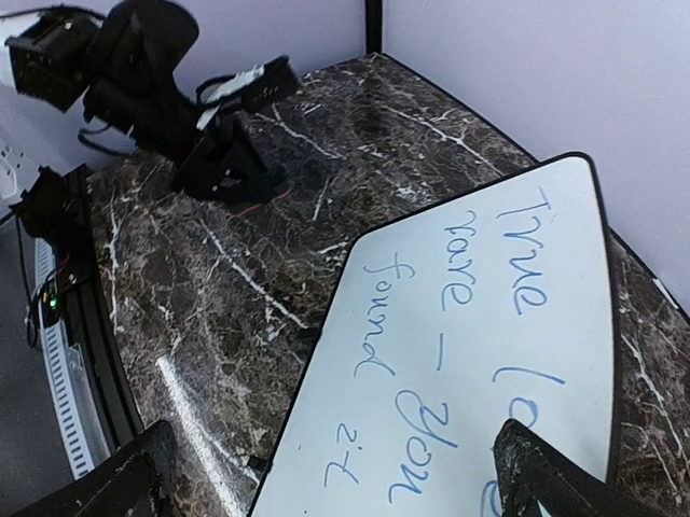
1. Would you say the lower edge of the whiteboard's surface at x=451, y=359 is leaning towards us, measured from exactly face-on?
yes
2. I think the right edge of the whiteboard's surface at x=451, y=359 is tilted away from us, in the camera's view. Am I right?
no
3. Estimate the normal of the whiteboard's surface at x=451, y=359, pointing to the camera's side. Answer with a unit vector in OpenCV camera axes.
(-0.69, -0.56, -0.46)
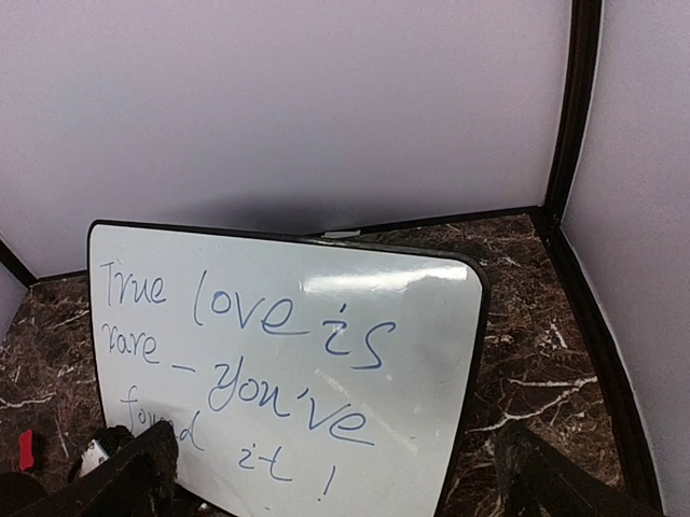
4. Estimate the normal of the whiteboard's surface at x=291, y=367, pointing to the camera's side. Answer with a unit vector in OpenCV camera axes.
(-0.35, 0.05, -0.93)
